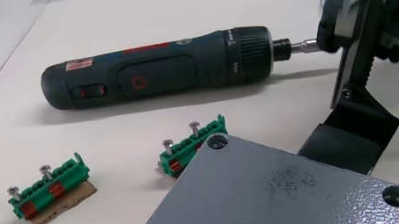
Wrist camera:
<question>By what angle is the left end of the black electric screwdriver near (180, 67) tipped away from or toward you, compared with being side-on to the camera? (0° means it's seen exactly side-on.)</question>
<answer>Away by 2°.</answer>
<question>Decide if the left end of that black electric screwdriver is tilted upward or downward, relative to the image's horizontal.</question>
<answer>Down.</answer>
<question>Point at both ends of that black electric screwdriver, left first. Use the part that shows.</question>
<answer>(44, 94) and (318, 40)</answer>
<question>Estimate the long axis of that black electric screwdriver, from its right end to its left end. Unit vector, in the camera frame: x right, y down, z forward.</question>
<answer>(-0.98, 0.18, 0.01)</answer>
